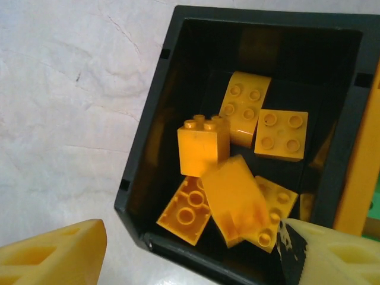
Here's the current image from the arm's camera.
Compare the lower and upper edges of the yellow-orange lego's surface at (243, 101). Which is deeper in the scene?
upper

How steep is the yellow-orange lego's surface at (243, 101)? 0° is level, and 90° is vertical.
3°

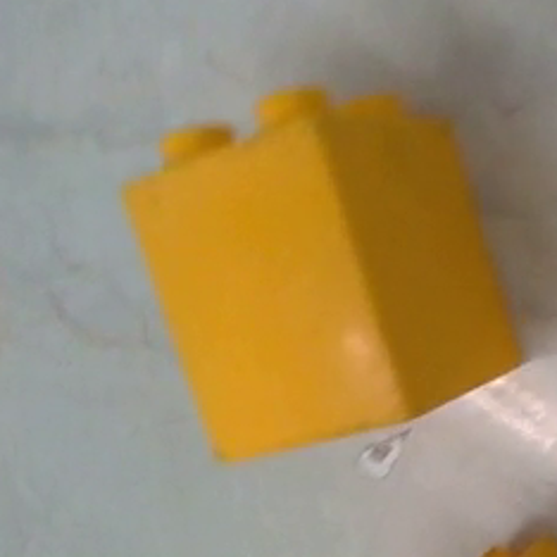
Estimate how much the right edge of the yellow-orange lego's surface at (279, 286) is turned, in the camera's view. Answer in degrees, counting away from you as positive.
-39

